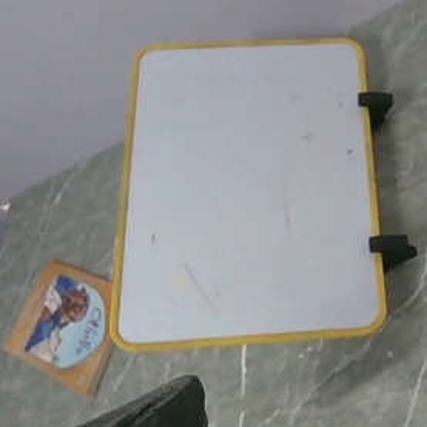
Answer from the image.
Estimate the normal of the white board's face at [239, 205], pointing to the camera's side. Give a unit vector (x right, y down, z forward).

(-0.22, -0.51, -0.84)

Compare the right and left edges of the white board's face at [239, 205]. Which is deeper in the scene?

Left.

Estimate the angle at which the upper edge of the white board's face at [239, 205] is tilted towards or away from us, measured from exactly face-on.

32 deg away.

